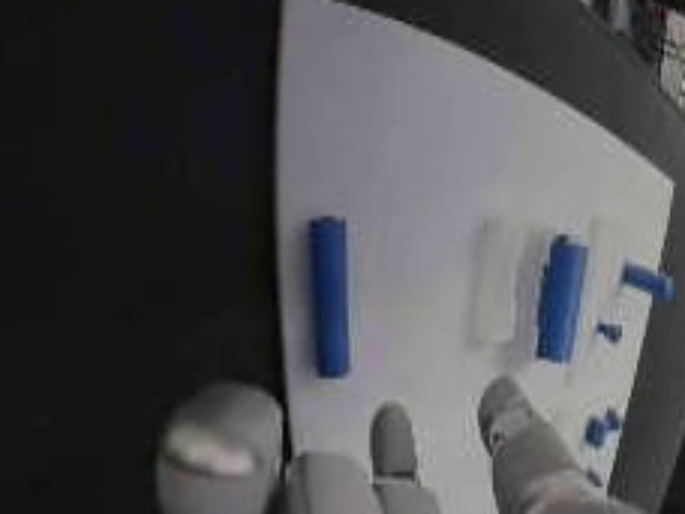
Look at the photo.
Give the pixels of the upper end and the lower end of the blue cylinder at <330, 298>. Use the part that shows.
<327, 217> and <335, 377>
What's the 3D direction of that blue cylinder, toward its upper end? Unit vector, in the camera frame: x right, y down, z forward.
(-0.05, -0.99, -0.11)
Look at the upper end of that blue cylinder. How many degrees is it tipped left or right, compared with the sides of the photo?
Left by 3°
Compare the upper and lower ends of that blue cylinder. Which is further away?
The lower end
